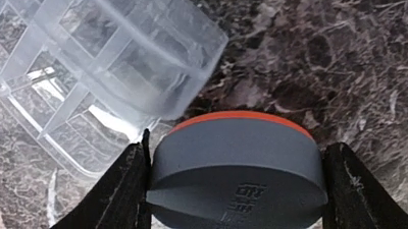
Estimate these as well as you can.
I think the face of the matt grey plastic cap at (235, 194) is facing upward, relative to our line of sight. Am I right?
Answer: no
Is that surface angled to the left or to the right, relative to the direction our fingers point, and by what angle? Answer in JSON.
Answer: {"direction": "none", "degrees": 0}
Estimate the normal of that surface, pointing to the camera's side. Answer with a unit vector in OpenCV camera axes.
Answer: [-0.07, 0.67, -0.74]
